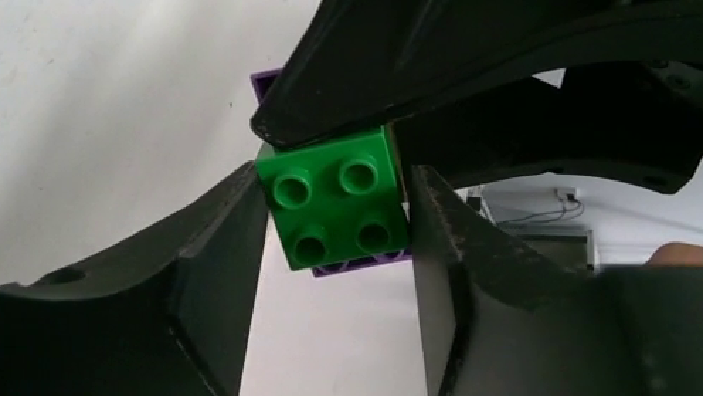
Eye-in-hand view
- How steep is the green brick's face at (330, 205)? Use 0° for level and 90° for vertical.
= 65°
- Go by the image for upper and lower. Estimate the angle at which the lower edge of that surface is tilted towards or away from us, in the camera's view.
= 26° away
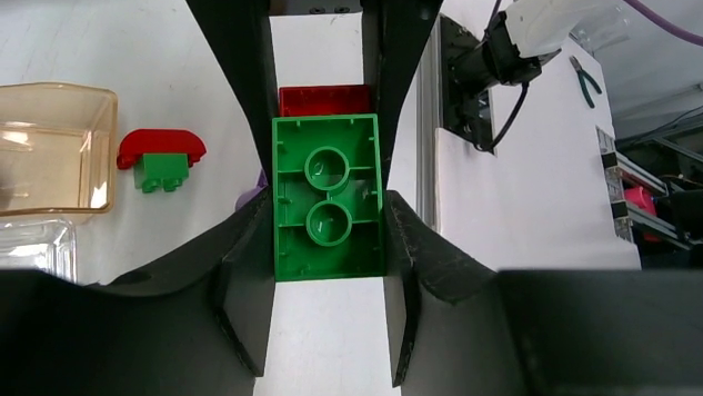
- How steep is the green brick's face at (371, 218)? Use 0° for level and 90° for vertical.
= 35°
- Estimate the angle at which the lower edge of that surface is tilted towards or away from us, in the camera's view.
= 2° towards
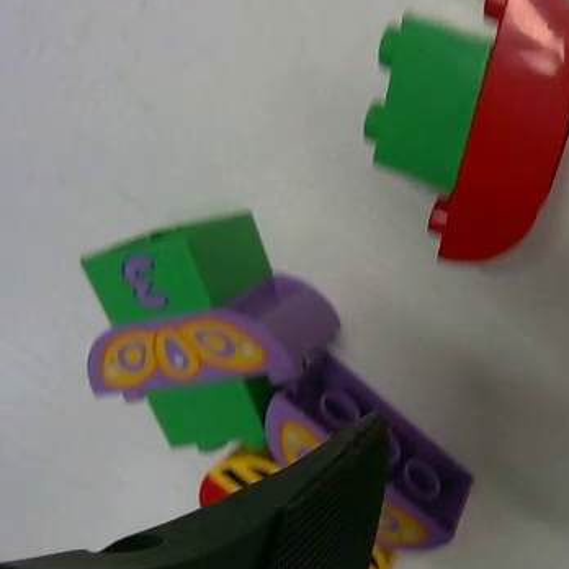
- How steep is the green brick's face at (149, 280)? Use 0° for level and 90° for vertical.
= 2°
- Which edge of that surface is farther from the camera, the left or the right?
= Left
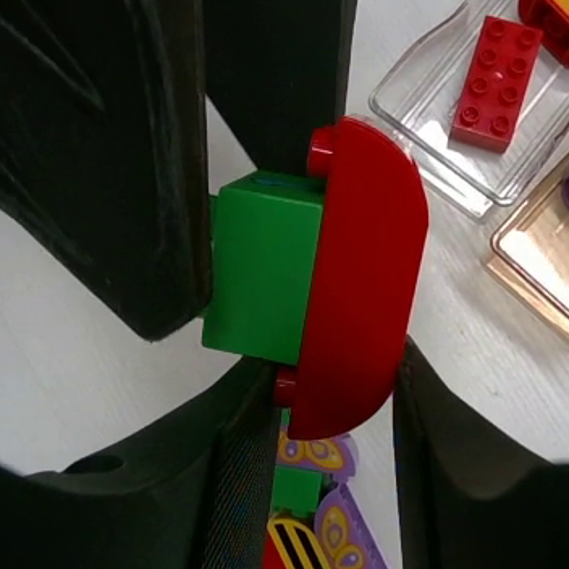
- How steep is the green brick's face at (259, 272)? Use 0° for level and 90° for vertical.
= 20°
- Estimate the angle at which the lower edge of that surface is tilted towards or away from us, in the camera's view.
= 14° away
